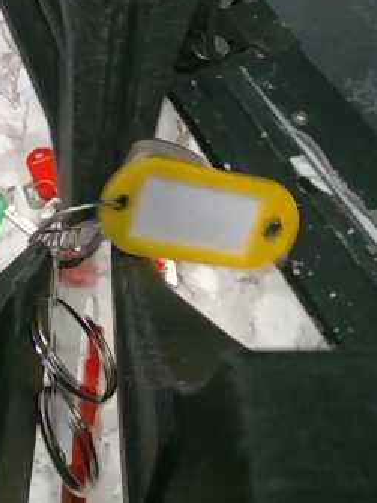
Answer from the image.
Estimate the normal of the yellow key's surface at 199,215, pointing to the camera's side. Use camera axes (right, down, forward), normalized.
[0.40, 0.46, -0.79]
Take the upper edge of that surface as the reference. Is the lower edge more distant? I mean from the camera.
yes
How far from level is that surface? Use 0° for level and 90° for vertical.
58 degrees
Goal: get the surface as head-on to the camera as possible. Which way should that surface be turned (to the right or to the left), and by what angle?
turn it 27 degrees left
